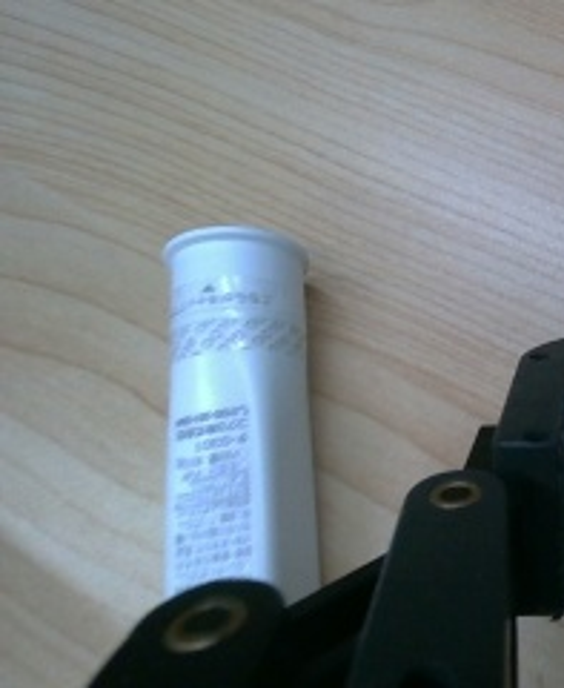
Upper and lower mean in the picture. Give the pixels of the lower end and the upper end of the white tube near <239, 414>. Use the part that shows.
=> <242, 610> and <237, 227>
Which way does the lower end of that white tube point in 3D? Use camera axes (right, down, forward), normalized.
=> [0.03, 0.95, -0.31]
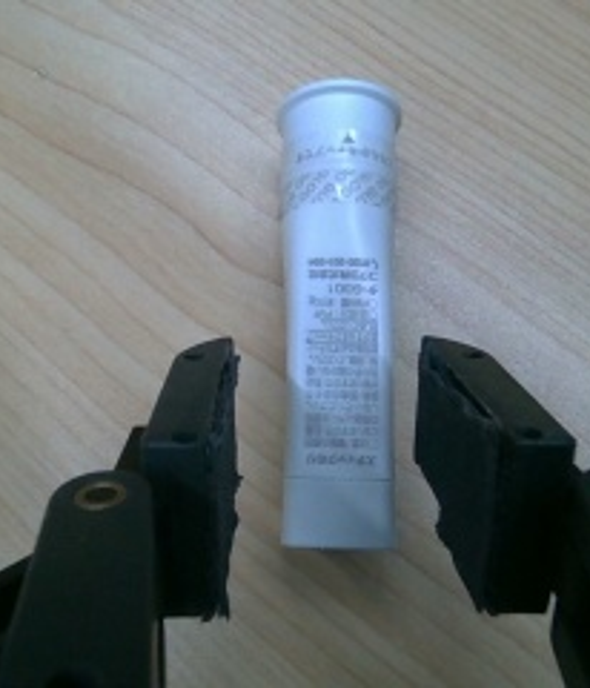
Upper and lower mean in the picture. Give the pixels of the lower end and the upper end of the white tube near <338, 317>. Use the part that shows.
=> <338, 547> and <338, 81>
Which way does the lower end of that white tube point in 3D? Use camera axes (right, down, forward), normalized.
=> [-0.01, 0.98, -0.20]
